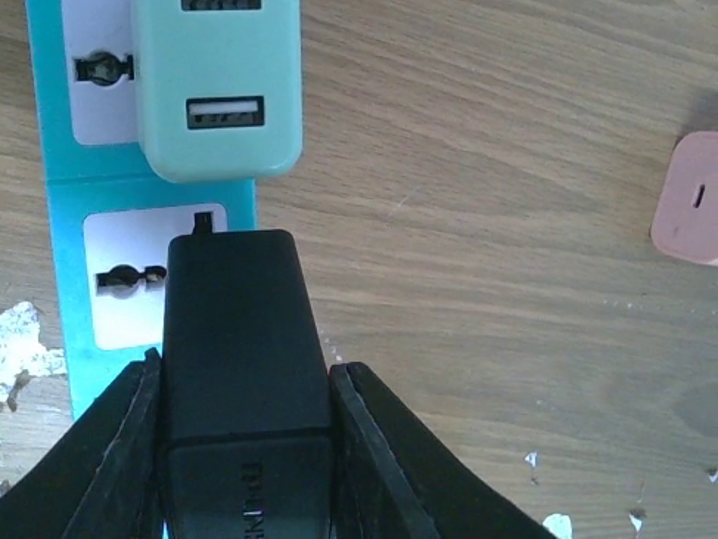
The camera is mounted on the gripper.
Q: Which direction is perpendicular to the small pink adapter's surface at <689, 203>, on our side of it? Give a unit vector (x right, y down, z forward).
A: x=-0.90, y=-0.10, z=-0.41
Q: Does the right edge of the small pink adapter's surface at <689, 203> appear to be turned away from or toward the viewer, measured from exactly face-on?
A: toward
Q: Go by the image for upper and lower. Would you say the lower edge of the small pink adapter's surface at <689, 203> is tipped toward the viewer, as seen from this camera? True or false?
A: true
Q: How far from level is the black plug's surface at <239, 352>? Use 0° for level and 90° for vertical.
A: 68 degrees
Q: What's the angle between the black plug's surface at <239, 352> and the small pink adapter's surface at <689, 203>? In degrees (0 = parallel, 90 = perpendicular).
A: 75 degrees
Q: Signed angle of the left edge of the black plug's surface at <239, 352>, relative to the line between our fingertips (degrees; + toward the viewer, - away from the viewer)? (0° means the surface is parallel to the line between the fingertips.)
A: 0
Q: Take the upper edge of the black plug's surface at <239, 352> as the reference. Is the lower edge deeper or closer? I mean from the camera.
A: closer
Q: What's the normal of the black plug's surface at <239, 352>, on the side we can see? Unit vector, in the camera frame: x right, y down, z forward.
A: x=0.10, y=-0.76, z=-0.64
